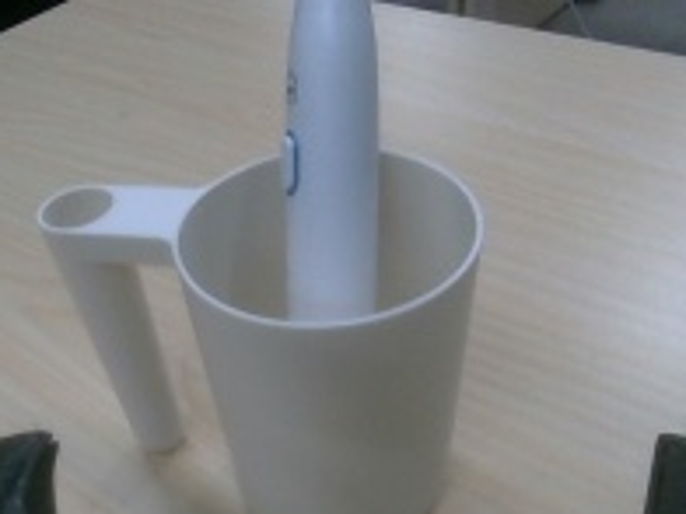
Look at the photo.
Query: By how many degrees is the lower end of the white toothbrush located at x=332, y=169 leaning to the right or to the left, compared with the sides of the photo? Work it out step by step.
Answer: Ends: lower x=332, y=319; upper x=331, y=0
Result: 0 deg.
